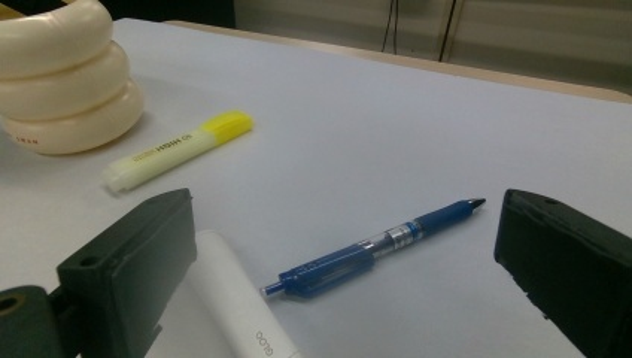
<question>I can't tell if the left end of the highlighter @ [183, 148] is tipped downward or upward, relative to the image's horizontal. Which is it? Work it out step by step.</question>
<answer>Ends: left [106, 184]; right [250, 116]
Result: Down.</answer>
